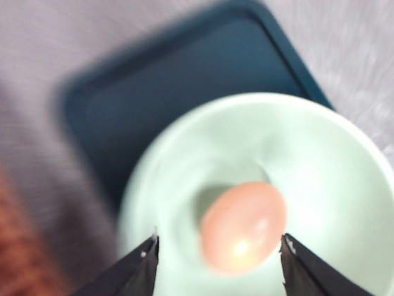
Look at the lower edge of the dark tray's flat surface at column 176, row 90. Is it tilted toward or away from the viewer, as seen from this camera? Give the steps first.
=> Normal (right, down, forward): x=0.00, y=-0.20, z=-0.98
Result: toward the viewer
